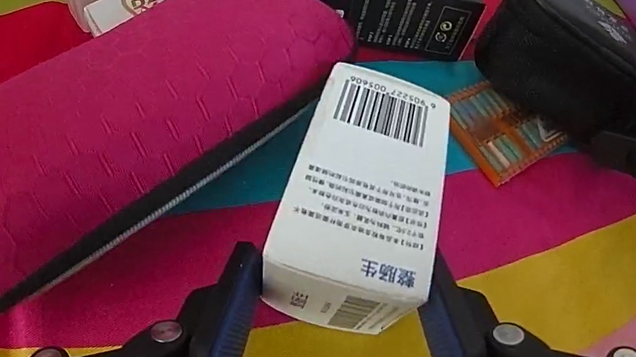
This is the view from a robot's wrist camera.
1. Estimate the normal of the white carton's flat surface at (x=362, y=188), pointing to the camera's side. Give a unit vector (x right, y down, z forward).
x=0.13, y=-0.48, z=-0.87
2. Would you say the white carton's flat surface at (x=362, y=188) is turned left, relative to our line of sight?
No.
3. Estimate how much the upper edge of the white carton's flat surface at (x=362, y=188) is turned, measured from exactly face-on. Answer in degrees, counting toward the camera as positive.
-28
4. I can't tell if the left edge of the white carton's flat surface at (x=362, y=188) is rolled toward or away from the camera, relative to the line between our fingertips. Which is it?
Toward.
